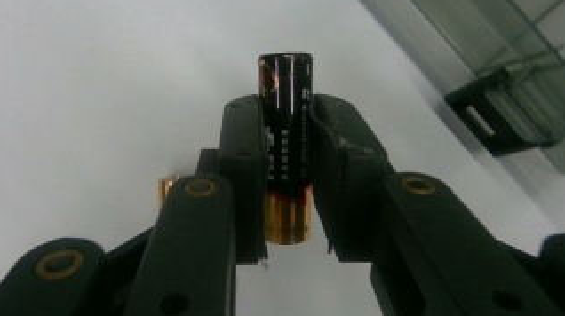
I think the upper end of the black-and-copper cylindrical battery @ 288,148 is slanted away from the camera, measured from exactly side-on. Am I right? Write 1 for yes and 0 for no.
0
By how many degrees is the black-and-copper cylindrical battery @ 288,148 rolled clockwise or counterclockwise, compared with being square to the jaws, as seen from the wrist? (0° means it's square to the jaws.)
4° counterclockwise
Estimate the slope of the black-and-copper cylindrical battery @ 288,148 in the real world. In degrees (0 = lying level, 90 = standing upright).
7°
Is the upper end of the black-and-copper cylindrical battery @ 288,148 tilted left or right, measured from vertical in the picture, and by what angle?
3° left
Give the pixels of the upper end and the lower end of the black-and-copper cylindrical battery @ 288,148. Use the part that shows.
283,53 and 292,244
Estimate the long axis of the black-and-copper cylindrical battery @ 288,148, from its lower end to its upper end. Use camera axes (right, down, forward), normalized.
(-0.05, -0.98, -0.20)
